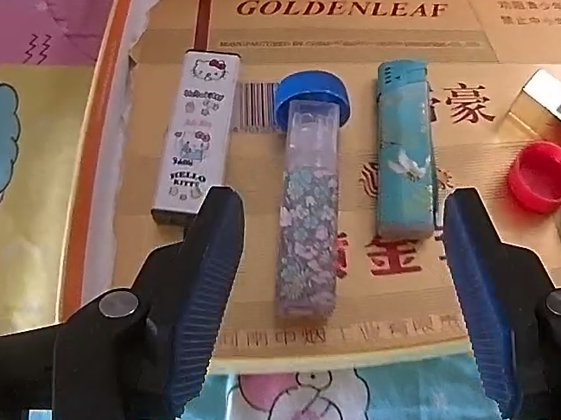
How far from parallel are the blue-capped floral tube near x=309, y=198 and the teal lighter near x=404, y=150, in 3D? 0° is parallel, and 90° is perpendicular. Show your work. Ends: upper x=311, y=71; lower x=308, y=324
Axis, lower to upper (right, down, forward): (0.04, -0.90, 0.42)
Other ends: upper x=401, y=59; lower x=406, y=241
Other axis, lower to upper: (0.11, -0.90, 0.43)
Result: 4 deg
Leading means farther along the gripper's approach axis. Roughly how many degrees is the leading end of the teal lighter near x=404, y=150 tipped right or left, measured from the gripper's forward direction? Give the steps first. Ends: upper x=401, y=59; lower x=406, y=241
Axis, lower to upper (right, down, forward): (0.11, -0.90, 0.43)
Fingers: (0.10, -0.52, 0.85)
Result: 3 deg right
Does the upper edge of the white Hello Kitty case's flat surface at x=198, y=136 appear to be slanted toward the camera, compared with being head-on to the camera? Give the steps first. Normal (right, down, forward): (0.05, -0.41, -0.91)
Result: No
